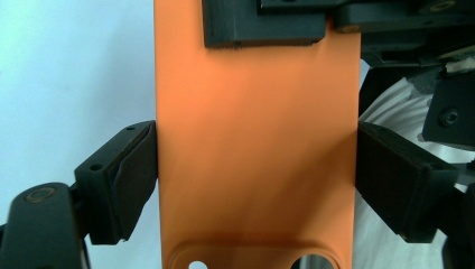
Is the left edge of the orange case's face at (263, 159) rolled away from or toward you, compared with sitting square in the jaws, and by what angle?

Away from me by 2 degrees

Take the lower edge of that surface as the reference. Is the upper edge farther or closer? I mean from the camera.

Closer

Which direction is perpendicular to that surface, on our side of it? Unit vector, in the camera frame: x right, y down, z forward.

x=-0.03, y=0.08, z=-1.00

